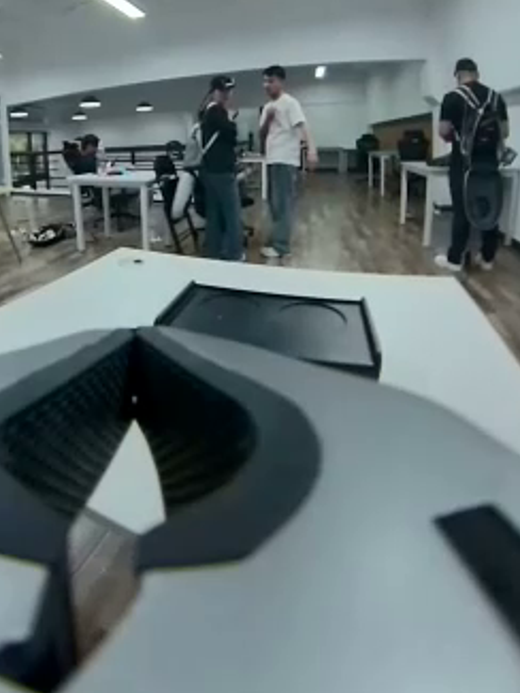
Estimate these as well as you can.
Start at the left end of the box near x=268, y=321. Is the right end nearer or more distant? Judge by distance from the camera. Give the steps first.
Ends: right x=386, y=341; left x=161, y=296
Axis, left to right (right, down, forward): (0.95, 0.22, -0.20)
Result: nearer
